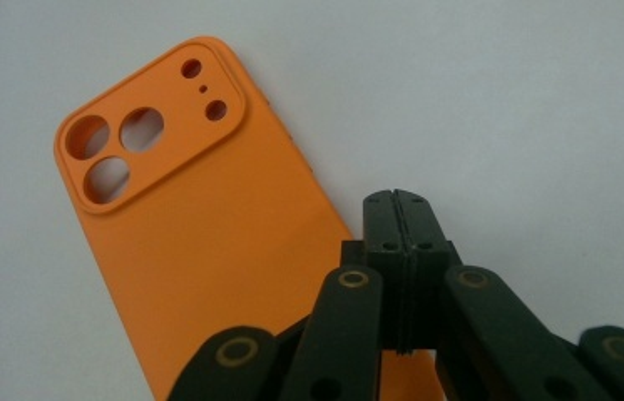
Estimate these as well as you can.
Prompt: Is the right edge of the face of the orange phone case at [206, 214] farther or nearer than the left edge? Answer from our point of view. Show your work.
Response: Normal (right, down, forward): x=-0.23, y=-0.17, z=-0.96
Result: nearer

